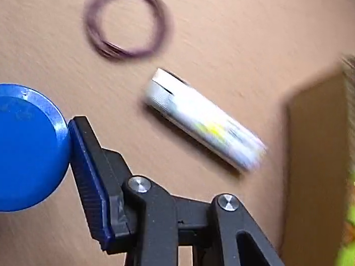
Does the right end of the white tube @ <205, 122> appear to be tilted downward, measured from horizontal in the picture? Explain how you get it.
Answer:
Ends: right <258, 166>; left <150, 80>
Result: yes
